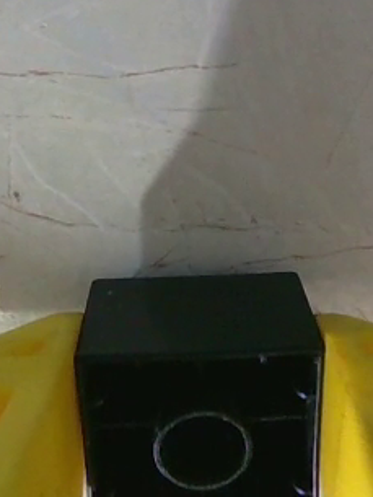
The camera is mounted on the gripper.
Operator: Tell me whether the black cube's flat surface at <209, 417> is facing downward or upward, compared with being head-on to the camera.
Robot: down
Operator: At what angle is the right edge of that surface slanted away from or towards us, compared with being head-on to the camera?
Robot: 2° away
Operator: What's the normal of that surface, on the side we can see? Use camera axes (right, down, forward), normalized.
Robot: [0.00, 0.42, -0.91]
